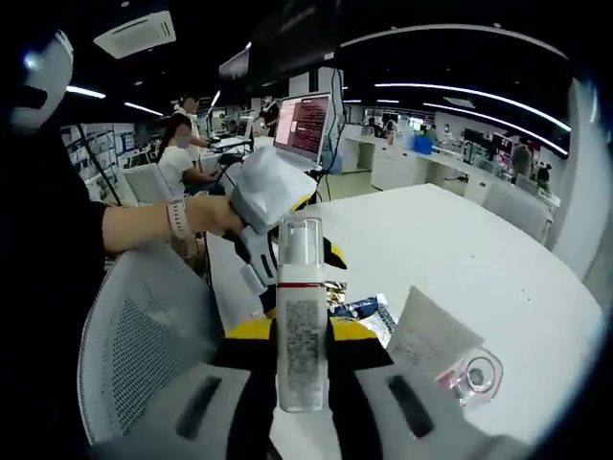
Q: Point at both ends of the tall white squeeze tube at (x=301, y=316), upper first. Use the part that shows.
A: (x=300, y=217) and (x=302, y=411)
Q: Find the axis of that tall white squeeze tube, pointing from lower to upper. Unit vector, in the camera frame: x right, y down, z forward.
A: x=-0.01, y=-0.94, z=0.34
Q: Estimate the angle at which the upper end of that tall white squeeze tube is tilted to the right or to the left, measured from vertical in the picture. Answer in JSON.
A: {"direction": "left", "degrees": 1}
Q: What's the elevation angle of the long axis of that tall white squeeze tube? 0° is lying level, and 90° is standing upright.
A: 40°
